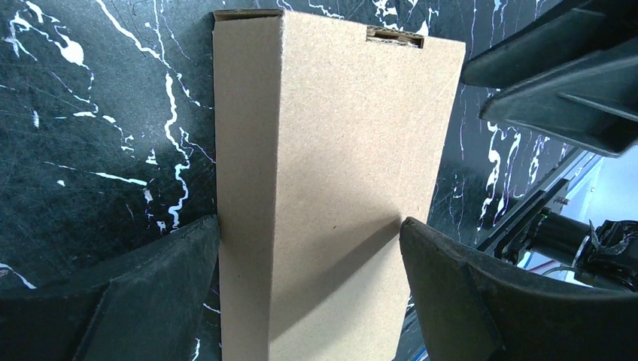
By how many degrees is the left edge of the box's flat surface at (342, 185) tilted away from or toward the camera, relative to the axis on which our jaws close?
Toward the camera by 35°.
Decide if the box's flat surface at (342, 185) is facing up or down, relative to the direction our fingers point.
Up.
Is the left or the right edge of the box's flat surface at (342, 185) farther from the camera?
The right edge.
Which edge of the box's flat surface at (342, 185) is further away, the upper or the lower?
The lower edge.
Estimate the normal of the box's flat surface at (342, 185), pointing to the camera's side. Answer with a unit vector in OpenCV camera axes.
(0.59, 0.32, -0.74)
